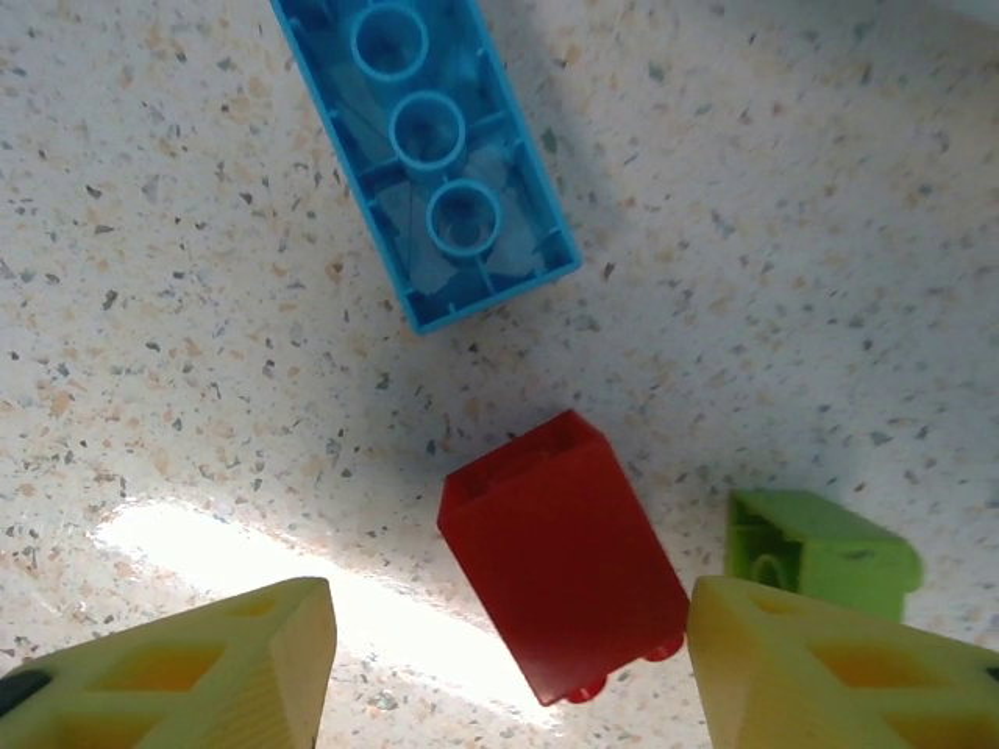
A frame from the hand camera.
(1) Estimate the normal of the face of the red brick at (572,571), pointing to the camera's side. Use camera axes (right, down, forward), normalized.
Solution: x=0.02, y=0.08, z=-1.00
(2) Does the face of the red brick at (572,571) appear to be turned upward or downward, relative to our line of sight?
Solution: down
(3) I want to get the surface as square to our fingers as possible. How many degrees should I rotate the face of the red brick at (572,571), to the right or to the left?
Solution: turn it 2 degrees left
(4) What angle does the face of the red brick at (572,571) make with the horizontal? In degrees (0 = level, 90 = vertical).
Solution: 1 degree
